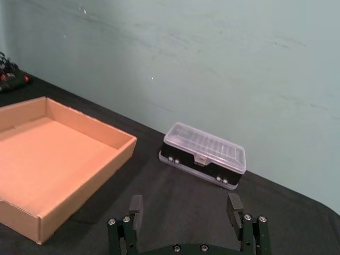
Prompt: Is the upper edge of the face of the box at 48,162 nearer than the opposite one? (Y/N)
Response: N

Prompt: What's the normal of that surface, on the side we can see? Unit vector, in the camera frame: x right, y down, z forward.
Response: [0.28, -0.86, -0.43]

